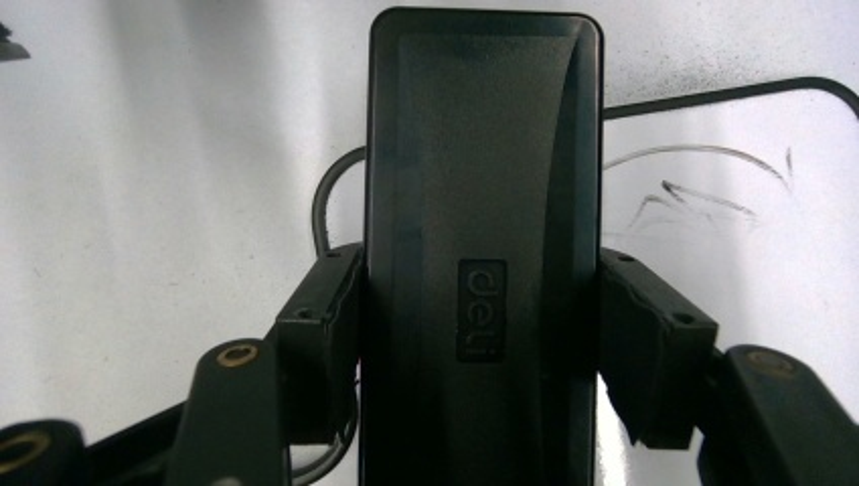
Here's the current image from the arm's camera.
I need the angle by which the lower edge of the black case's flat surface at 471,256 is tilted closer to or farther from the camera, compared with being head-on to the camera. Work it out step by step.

Normal (right, down, forward): (-0.01, -0.03, -1.00)
Result: 0 degrees

